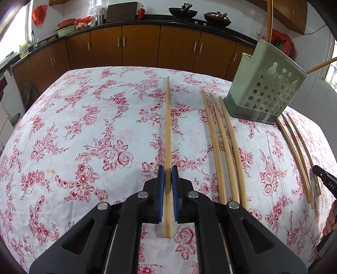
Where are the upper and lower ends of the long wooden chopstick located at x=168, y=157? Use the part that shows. x=168, y=76 and x=167, y=237
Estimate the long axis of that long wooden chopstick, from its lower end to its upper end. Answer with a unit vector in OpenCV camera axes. [0.00, -0.78, 0.62]
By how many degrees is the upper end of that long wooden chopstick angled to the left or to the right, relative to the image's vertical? 0 degrees
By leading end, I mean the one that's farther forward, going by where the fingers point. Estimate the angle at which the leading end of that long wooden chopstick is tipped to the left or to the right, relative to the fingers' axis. 0 degrees
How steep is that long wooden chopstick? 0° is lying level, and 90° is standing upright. 0 degrees
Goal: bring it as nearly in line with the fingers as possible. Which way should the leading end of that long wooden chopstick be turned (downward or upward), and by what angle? Turn it 36 degrees down
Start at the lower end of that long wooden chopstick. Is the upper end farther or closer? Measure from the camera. Farther
